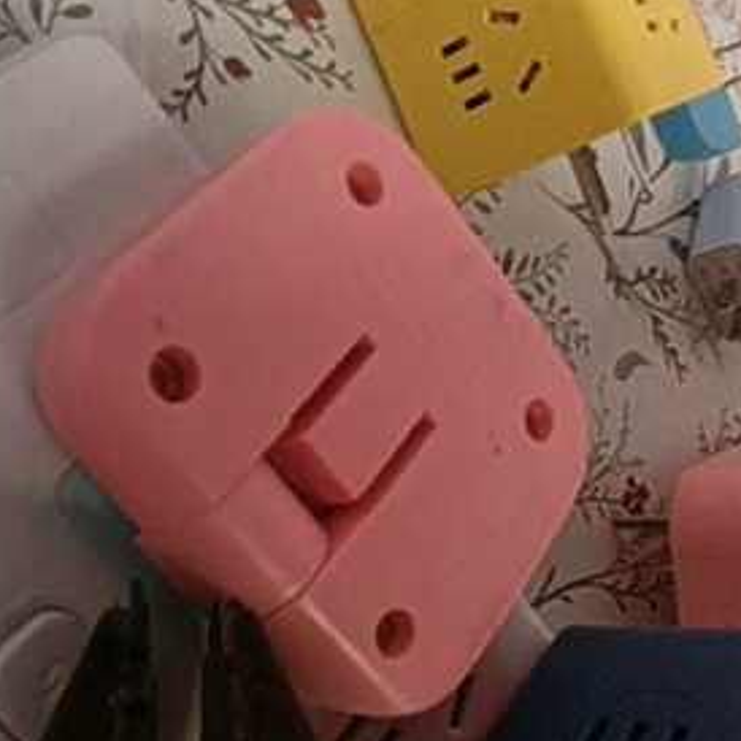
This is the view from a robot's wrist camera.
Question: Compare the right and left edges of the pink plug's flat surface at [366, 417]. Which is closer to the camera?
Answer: left

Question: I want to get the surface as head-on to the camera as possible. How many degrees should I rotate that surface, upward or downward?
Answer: turn it down by 8 degrees

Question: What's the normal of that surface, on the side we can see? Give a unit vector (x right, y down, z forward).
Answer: [0.61, -0.15, -0.78]

